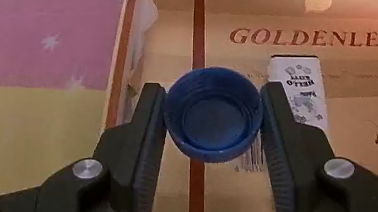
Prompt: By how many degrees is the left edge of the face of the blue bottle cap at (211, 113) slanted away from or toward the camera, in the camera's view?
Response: 0°

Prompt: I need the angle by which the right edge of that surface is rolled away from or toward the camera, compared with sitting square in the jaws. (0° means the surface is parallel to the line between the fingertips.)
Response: 1° toward

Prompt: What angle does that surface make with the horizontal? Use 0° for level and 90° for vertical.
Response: 25°

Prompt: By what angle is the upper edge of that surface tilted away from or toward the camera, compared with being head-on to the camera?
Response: 3° away

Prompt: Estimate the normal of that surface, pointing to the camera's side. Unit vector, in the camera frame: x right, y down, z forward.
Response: [-0.06, -0.08, -0.99]

